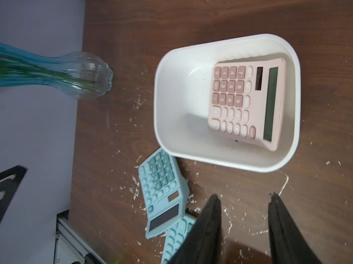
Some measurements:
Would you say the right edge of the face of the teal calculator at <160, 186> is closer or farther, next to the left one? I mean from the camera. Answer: Closer.
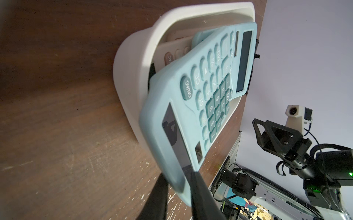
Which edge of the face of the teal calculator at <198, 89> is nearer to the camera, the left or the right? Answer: The left edge.
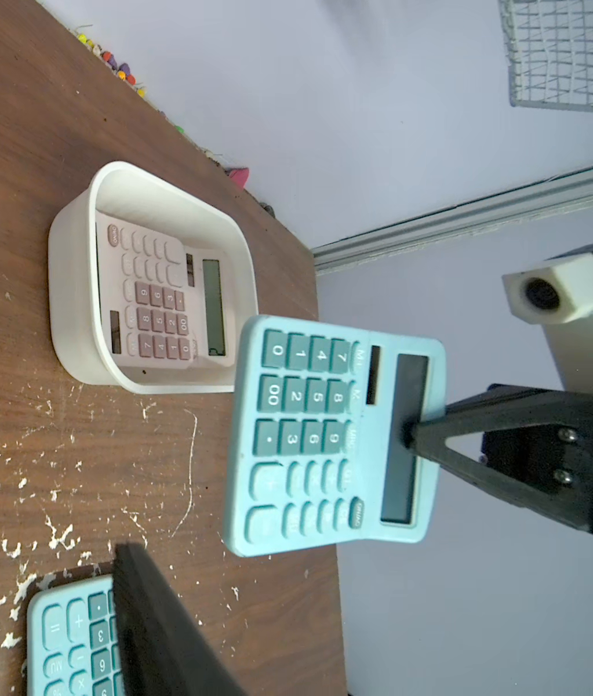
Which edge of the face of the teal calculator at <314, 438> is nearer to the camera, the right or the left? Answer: The left edge.
